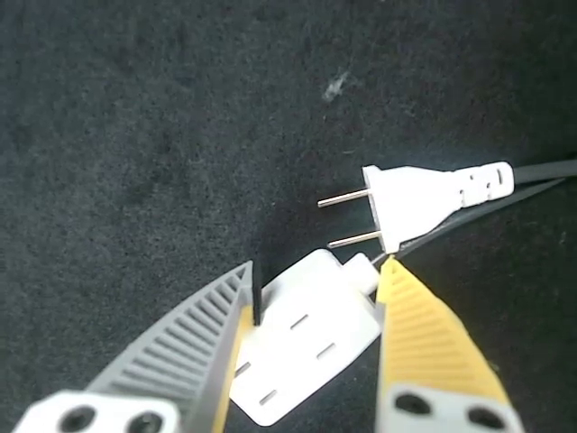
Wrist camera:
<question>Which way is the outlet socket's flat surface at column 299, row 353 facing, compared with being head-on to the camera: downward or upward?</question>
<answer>down</answer>
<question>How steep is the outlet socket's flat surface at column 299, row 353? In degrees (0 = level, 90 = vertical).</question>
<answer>6°</answer>
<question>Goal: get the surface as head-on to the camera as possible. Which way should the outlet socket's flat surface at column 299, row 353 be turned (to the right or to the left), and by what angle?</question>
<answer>turn it 1° right</answer>
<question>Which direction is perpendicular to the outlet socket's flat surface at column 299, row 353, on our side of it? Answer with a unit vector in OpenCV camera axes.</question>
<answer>[-0.03, 0.18, -0.98]</answer>
